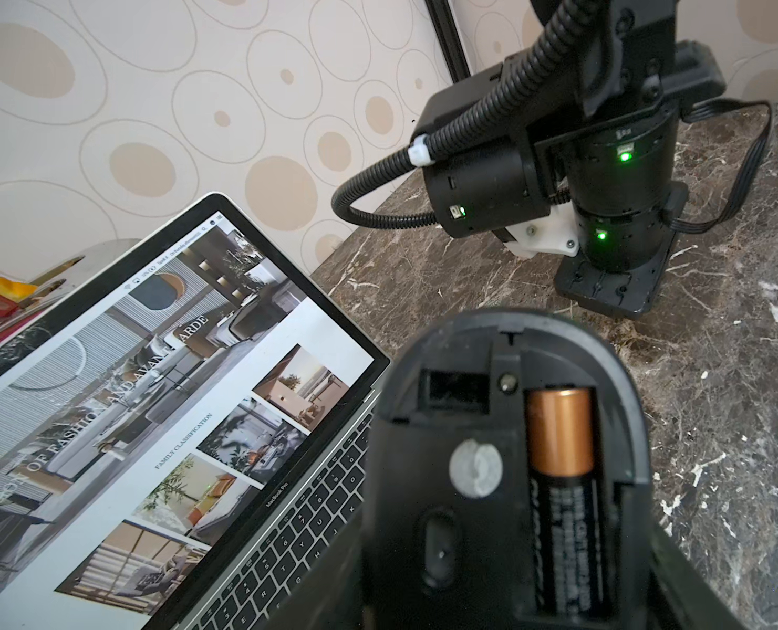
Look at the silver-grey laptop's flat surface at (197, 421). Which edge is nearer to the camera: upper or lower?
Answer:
The upper edge.
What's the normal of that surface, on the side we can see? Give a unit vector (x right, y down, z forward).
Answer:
[0.39, 0.12, -0.91]
